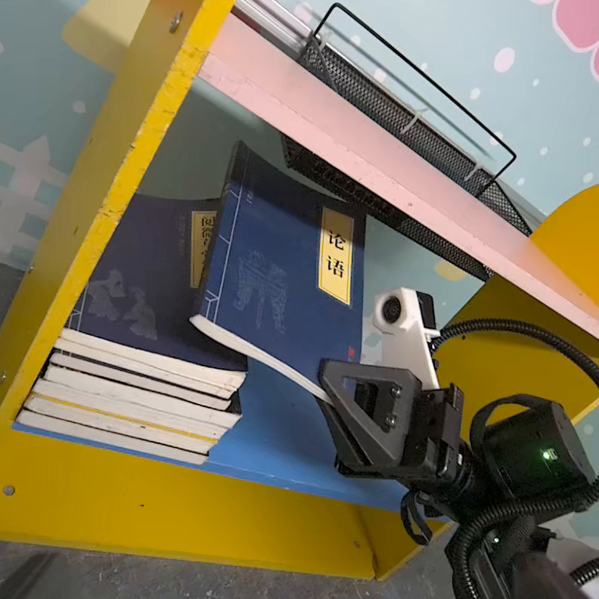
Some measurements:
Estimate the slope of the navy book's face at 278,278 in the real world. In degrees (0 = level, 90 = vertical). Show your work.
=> Normal (right, down, forward): [0.61, -0.49, -0.63]
Up: [0.58, -0.71, -0.41]
Result: 18°
